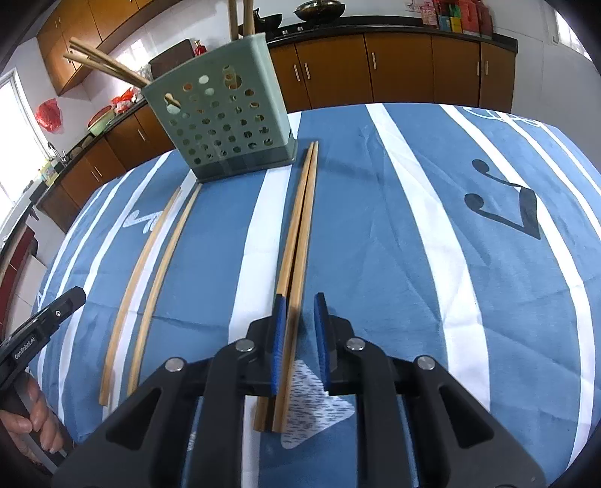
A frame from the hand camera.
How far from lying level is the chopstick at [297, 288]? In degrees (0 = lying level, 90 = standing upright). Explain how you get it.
Ends: upper [316, 141]; lower [278, 432]
Axis, lower to upper (right, down, forward): [0.11, -0.82, 0.57]
Up: [-0.22, -0.60, -0.77]
Result: 1°.

